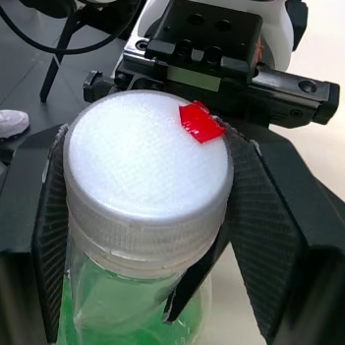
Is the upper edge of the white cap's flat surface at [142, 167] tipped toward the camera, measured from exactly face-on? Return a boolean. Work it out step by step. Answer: Normal (right, down, forward): [0.13, -0.58, -0.80]
Result: false
